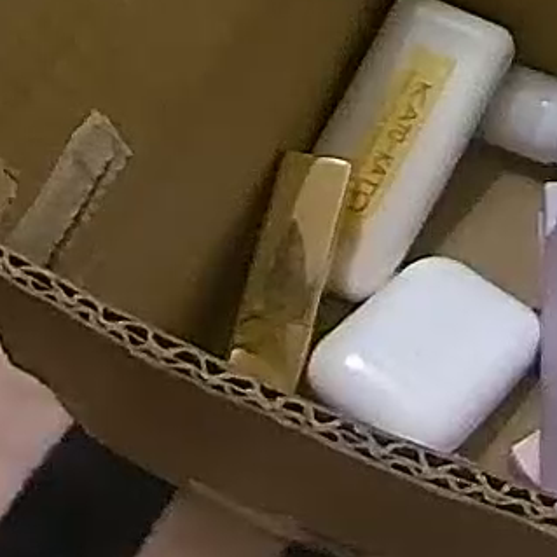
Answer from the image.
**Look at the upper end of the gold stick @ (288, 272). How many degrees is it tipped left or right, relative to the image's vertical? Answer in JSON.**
{"direction": "right", "degrees": 15}

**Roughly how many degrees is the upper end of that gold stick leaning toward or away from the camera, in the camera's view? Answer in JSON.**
{"direction": "toward", "degrees": 6}

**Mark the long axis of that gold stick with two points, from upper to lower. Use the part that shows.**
(318, 154) and (257, 387)

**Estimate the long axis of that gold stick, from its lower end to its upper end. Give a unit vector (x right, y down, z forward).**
x=0.23, y=-0.97, z=-0.12

